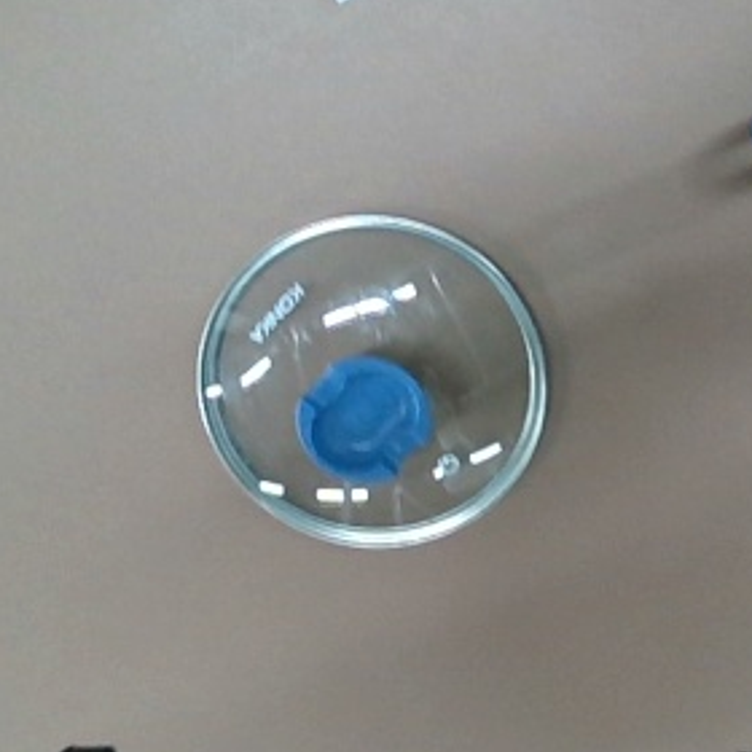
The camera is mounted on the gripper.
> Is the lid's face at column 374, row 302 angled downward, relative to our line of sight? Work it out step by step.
Normal (right, down, forward): x=-0.11, y=0.30, z=-0.95
Result: Yep
